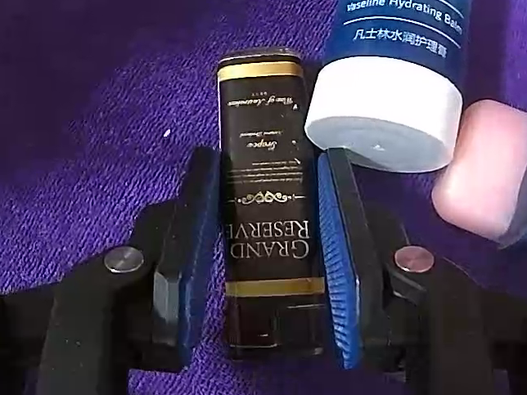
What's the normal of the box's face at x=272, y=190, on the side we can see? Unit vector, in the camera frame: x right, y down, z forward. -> x=-0.05, y=-0.18, z=-0.98
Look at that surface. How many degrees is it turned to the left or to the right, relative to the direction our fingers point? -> Left by 3°.
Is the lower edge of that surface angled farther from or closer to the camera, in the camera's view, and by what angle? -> Closer by 11°.
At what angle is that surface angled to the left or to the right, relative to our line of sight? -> Left by 2°.
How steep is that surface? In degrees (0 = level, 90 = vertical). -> 1°.
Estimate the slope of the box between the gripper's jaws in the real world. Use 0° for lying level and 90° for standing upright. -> 1°.
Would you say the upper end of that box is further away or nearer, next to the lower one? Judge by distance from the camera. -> Further away.
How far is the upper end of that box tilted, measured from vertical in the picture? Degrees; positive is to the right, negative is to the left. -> -3
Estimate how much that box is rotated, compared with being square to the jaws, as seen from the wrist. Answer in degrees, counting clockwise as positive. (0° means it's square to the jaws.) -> -4
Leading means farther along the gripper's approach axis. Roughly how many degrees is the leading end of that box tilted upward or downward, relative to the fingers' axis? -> Up by 46°.
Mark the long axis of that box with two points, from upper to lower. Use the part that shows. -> x=261, y=51 and x=279, y=357
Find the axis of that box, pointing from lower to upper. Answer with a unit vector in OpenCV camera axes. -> x=-0.05, y=-0.98, z=0.18
